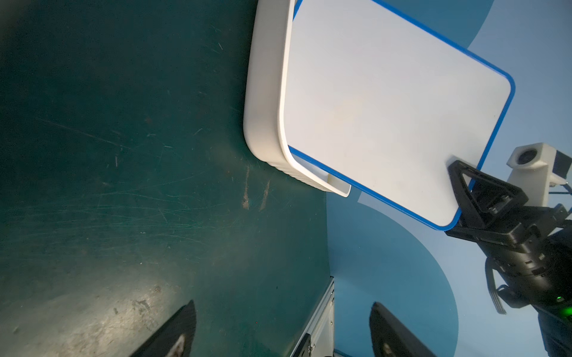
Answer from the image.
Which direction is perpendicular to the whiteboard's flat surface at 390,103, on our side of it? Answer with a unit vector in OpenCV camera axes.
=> (0.04, -0.06, -1.00)
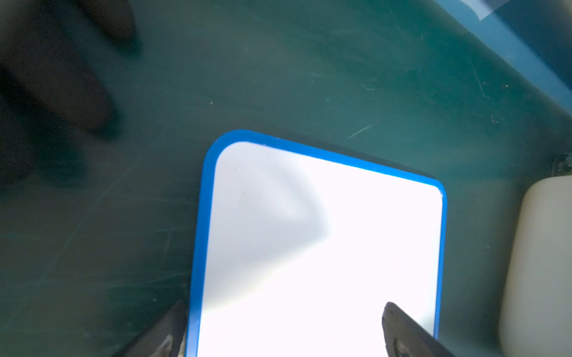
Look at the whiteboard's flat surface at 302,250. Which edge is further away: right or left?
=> Right
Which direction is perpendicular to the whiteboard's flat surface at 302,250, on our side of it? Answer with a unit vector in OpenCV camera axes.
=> (0.40, -0.04, -0.92)
